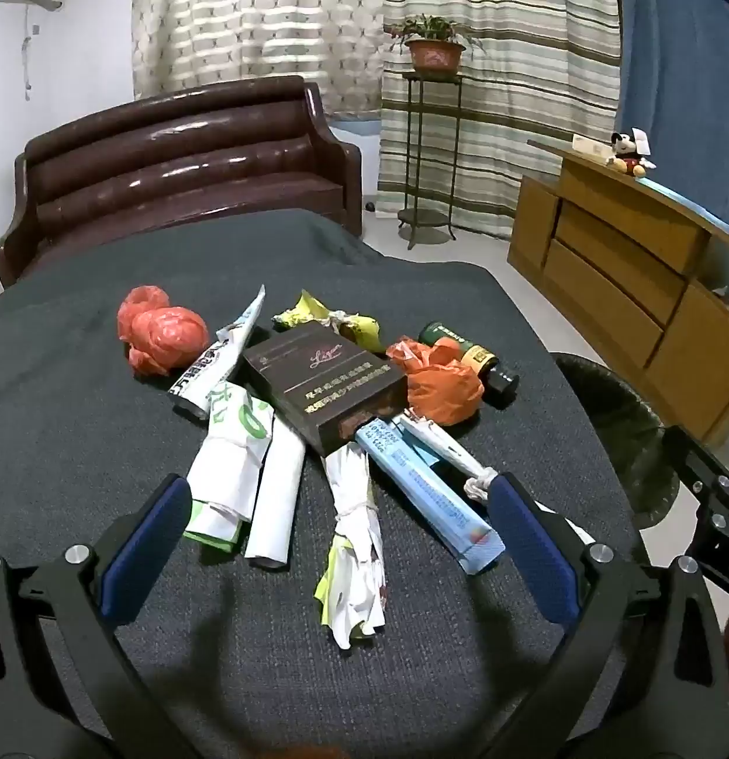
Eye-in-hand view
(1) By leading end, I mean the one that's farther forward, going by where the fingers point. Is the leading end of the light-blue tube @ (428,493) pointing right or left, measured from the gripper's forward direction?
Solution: left
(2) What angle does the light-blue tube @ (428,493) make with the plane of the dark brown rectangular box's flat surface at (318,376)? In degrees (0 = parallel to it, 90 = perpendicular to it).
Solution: 13 degrees
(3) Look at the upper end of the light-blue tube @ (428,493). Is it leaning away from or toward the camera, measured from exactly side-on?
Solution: away from the camera
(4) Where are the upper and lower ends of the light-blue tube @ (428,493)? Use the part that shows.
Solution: (366,422) and (490,563)
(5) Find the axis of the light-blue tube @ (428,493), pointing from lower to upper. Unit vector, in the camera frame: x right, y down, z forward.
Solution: [-0.59, -0.63, 0.51]
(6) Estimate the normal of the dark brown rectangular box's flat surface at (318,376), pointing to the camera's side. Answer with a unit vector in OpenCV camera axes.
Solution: [-0.08, -0.79, -0.61]
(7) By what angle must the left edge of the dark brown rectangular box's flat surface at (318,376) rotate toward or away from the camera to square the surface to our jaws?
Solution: turn it toward the camera by 7 degrees
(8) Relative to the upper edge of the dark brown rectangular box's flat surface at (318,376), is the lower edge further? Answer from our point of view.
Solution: no
